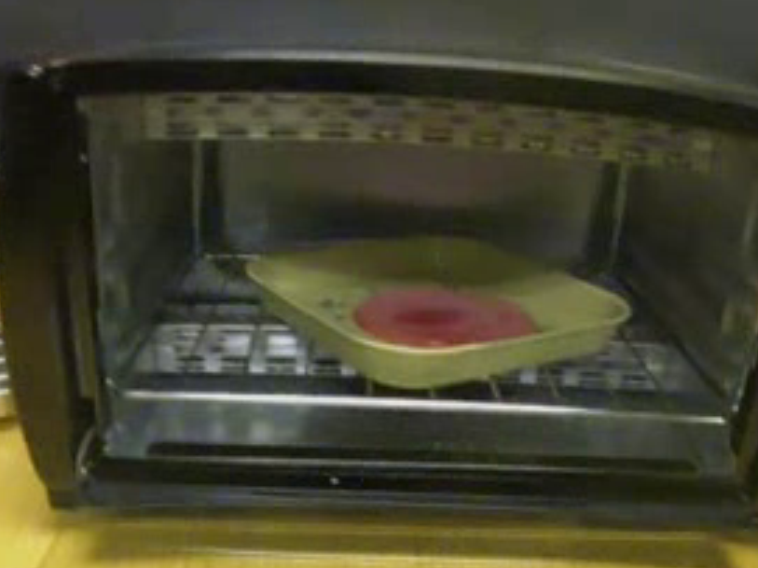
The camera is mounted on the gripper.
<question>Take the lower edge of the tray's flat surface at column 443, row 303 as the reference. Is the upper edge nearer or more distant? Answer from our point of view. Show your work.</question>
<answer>Normal (right, down, forward): x=0.01, y=-0.93, z=-0.36
Result: more distant</answer>
